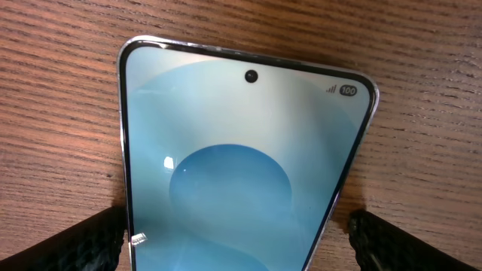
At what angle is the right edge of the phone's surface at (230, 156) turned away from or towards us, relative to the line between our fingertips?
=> away from us by 1°
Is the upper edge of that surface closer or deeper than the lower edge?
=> closer
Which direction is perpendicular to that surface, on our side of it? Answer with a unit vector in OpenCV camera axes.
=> [0.01, 0.41, -0.91]
